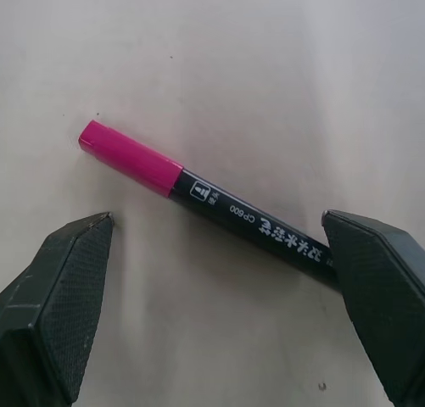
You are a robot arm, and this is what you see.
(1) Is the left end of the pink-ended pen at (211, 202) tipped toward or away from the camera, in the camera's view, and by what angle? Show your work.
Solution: Ends: left (82, 131); right (345, 276)
Axis, right to left (right, down, forward): (-0.87, -0.48, -0.03)
Result: 2° toward the camera
